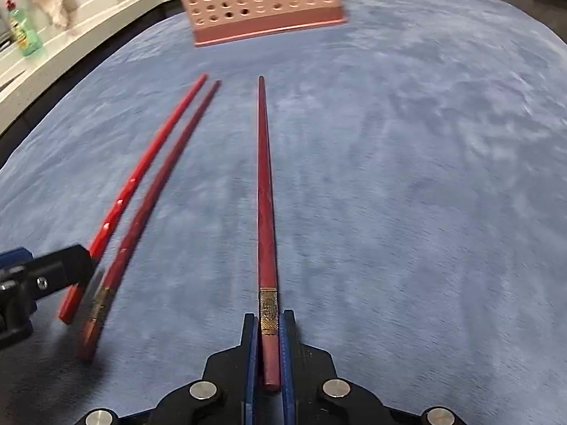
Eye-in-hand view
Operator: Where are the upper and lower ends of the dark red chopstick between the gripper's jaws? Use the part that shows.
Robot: (261, 76) and (271, 390)
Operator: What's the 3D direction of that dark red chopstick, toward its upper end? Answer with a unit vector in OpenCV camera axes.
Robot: x=-0.06, y=-0.73, z=0.69
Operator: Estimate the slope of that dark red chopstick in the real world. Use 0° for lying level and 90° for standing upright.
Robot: 2 deg
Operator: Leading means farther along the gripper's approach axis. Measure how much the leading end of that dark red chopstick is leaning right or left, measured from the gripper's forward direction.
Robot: Left by 2 deg
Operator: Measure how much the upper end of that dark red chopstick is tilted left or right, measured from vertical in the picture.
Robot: Left by 2 deg
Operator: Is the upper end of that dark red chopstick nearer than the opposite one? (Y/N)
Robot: N
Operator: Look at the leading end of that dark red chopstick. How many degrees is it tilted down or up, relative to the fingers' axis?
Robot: Up by 37 deg
